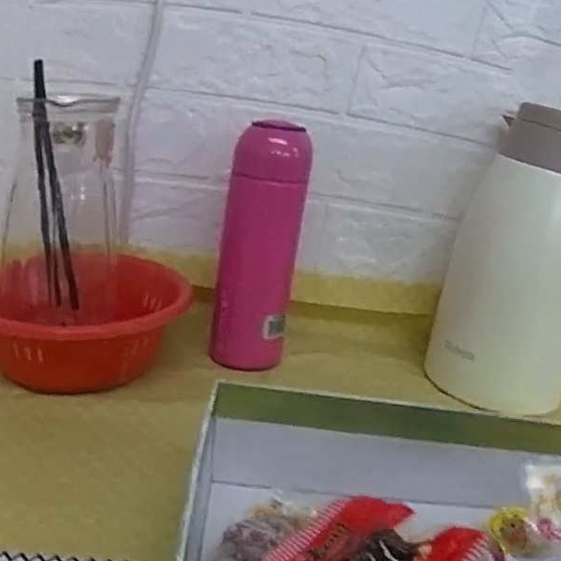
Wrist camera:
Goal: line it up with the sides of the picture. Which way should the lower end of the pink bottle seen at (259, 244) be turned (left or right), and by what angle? Turn it right by 7°.
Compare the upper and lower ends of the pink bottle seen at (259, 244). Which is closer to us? The upper end.
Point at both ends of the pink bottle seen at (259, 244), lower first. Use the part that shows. (246, 370) and (277, 120)
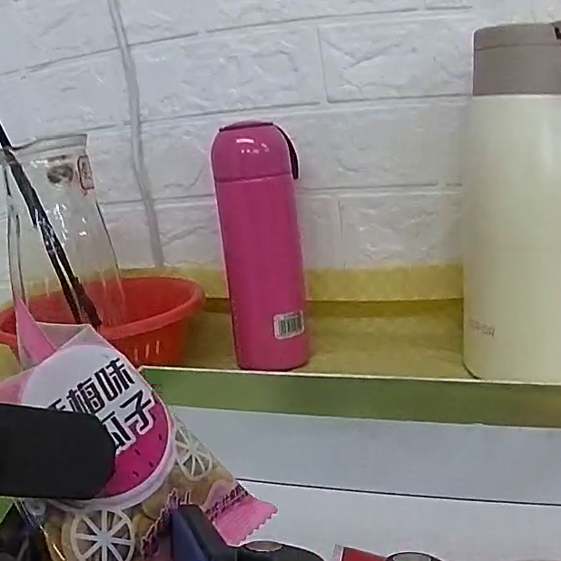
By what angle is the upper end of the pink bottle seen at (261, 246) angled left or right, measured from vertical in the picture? Left by 7°.
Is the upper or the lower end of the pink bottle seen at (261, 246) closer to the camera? The upper end.
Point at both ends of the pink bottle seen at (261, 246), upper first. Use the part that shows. (244, 121) and (274, 371)
